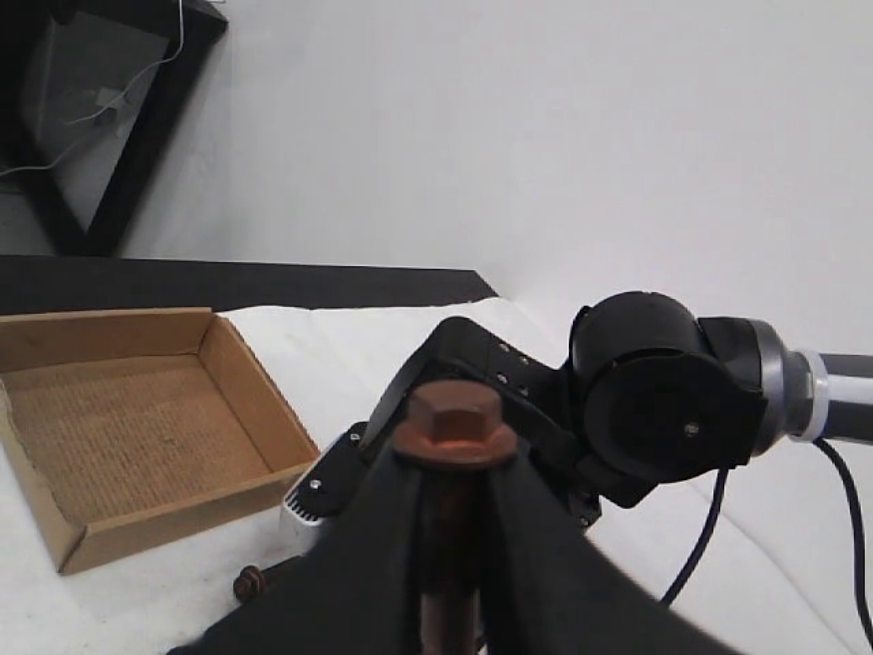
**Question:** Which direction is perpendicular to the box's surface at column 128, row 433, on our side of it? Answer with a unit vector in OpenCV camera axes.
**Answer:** [0.52, -0.73, -0.45]

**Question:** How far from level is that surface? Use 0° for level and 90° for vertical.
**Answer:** 1 degree.

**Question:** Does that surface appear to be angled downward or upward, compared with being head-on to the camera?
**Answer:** Up.

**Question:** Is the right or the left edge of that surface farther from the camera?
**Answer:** Right.

